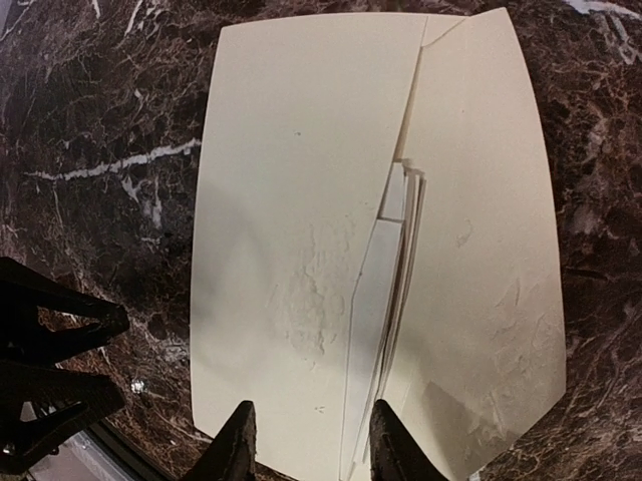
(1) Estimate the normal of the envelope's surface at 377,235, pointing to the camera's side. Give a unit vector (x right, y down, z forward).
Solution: (-0.37, 0.10, -0.92)
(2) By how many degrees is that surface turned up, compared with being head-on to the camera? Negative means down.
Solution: -5
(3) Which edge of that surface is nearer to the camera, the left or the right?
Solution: the right edge
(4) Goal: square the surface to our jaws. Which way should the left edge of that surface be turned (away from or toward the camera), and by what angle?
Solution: turn it 23° toward the camera
